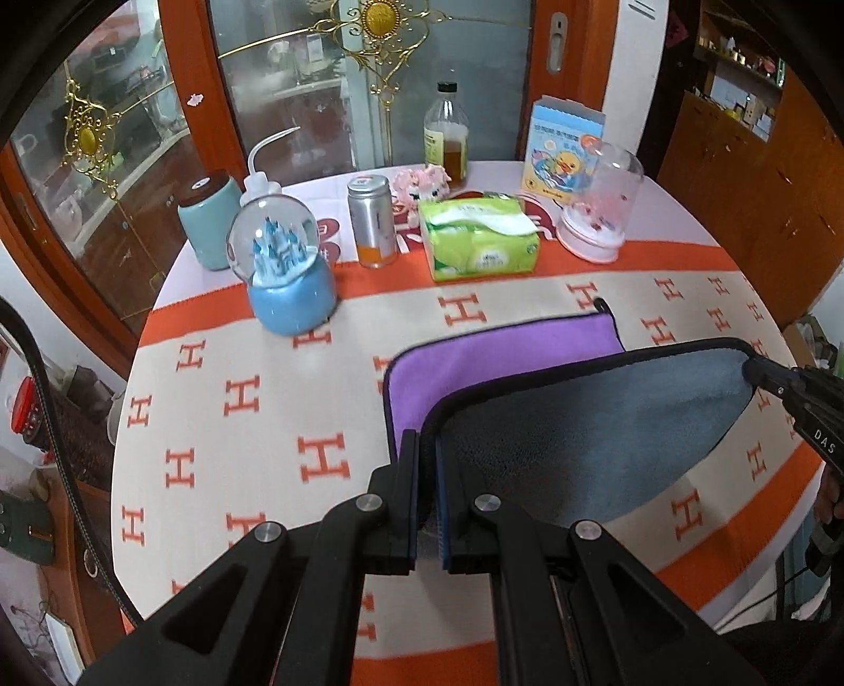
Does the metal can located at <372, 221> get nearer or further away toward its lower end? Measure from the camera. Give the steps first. Ends: lower <379, 267>; upper <365, 175>
Axis, upper to lower (right, down, forward): x=0.04, y=0.67, z=0.74
Result: further away
